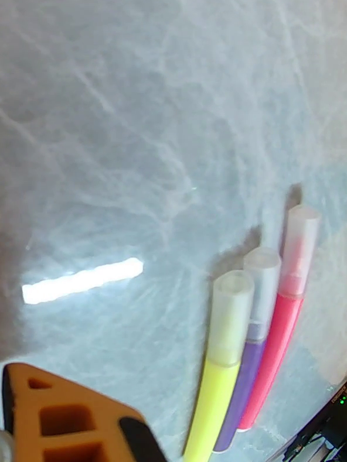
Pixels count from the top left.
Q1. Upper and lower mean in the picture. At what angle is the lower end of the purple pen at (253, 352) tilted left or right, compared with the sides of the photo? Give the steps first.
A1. Ends: lower (219, 452); upper (271, 247)
Result: 14 degrees left.

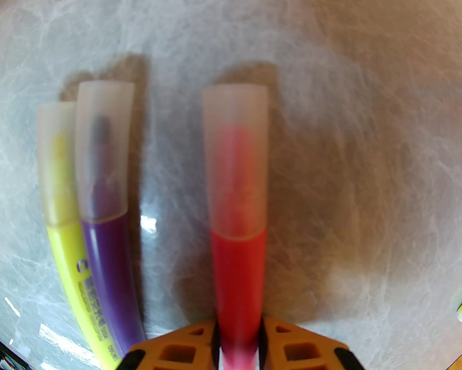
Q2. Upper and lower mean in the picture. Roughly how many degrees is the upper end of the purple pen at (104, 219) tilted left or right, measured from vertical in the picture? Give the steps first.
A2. Ends: upper (104, 80); lower (135, 354)
Result: 6 degrees left.

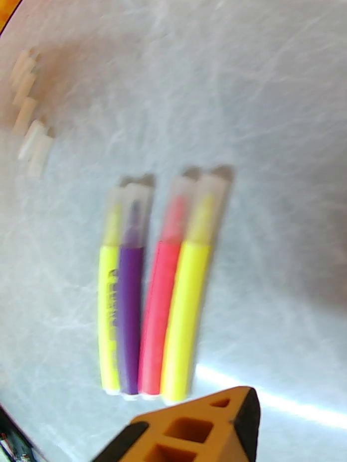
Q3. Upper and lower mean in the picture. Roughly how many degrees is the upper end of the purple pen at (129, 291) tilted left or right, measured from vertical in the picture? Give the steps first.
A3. Ends: upper (140, 184); lower (132, 398)
Result: 2 degrees right.

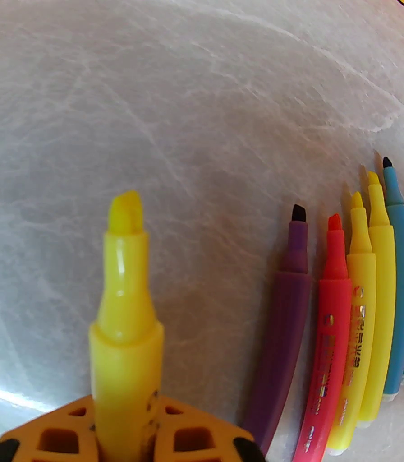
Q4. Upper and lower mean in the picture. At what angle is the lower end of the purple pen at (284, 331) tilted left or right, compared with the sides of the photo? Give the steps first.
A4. Ends: lower (249, 451); upper (297, 204)
Result: 11 degrees left.

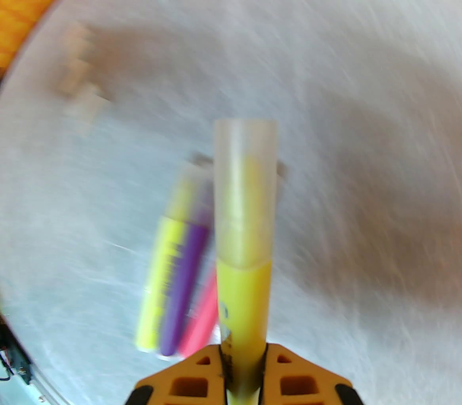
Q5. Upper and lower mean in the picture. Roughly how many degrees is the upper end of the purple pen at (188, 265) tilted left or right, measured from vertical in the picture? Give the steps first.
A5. Ends: upper (214, 172); lower (166, 356)
Result: 15 degrees right.

